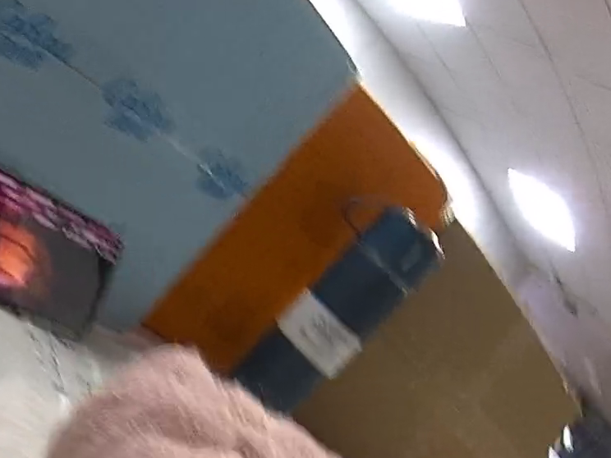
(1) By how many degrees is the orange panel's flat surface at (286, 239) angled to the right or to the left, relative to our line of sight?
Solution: right by 22°
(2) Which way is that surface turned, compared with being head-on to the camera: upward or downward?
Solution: down
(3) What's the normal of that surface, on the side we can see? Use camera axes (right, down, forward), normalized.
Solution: (0.37, 0.34, -0.87)
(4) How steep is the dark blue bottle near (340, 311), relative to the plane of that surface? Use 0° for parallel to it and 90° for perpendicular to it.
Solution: 2°
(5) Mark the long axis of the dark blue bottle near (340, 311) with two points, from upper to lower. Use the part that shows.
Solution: (422, 220) and (256, 402)
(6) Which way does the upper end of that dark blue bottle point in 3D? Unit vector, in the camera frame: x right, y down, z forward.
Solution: (0.66, -0.75, 0.03)
